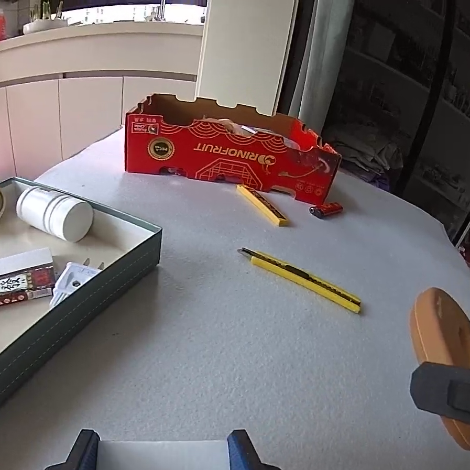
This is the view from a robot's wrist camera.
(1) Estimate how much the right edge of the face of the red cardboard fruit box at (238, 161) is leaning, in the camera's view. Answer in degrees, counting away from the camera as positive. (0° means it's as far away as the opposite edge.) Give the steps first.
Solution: Normal (right, down, forward): [0.06, 0.55, -0.84]
Result: 5
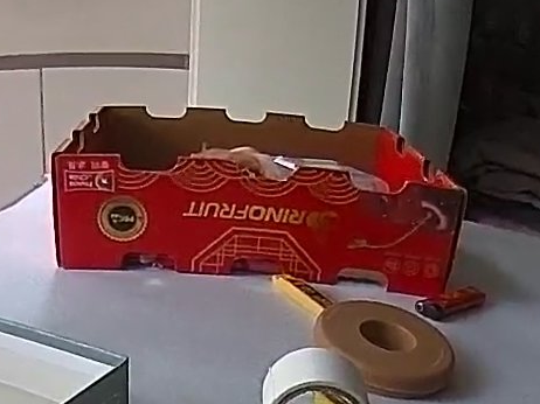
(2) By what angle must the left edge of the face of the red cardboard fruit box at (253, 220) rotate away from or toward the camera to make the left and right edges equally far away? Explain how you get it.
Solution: Normal (right, down, forward): [0.07, 0.30, -0.95]
Result: Turn it away from the camera by 3 degrees
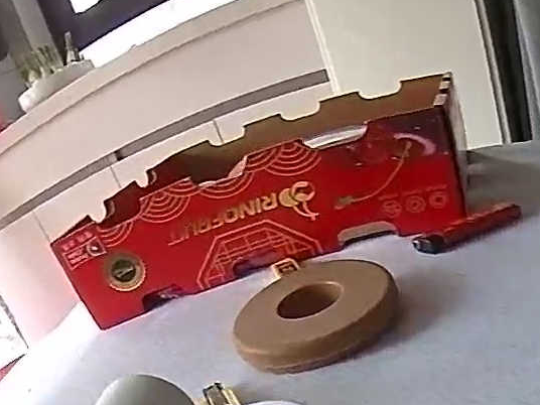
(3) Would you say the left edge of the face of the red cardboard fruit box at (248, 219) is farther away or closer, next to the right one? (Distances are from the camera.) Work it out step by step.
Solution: Normal (right, down, forward): [-0.22, 0.33, -0.92]
Result: Farther away
